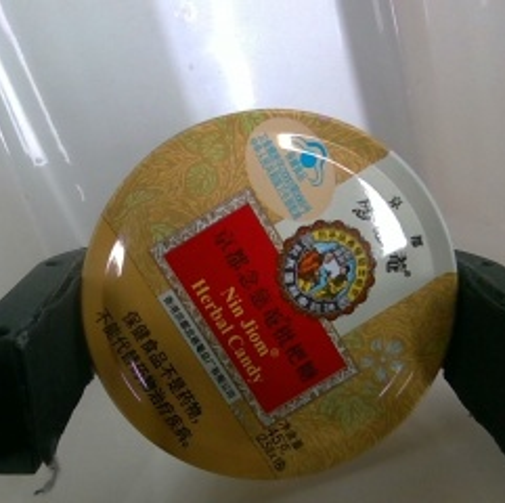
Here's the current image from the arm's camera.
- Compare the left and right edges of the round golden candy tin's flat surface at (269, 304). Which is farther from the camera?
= the right edge
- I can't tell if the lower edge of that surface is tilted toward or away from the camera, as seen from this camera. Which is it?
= away from the camera
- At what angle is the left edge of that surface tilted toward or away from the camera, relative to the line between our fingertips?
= toward the camera by 3 degrees
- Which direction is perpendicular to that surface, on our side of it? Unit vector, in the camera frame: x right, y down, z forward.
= [0.11, 0.19, -0.98]
